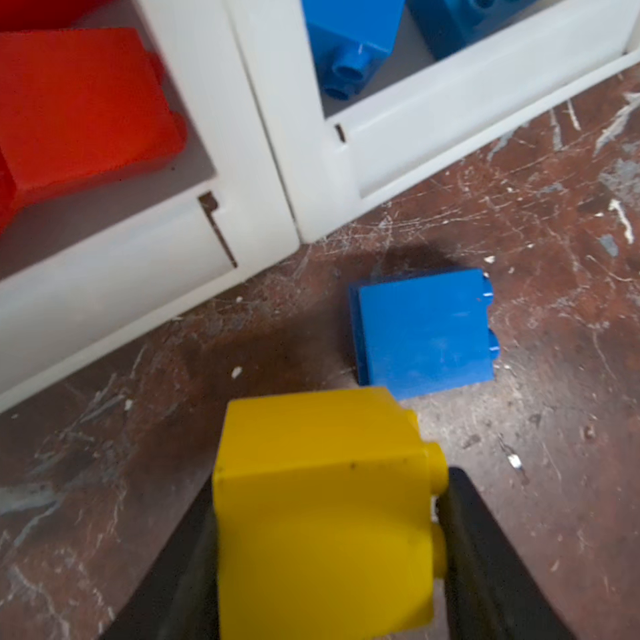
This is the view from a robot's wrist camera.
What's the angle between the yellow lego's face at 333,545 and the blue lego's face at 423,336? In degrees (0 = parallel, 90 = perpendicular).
4 deg

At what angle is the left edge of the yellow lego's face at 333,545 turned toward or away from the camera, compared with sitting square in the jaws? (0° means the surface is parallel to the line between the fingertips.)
Toward by 8 deg

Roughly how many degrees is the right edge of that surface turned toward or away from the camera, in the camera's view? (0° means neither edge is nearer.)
Away by 9 deg

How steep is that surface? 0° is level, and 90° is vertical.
4 deg

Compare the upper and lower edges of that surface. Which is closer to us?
Upper

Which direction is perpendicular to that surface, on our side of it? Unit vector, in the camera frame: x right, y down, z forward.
(0.10, 0.19, -0.98)

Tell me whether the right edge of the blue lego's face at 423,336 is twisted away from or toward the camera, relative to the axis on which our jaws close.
Away

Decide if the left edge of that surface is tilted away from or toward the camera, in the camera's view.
Toward

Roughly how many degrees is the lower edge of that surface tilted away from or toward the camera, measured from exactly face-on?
Away by 11 deg

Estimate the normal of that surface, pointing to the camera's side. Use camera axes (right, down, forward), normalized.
(0.16, 0.15, -0.98)

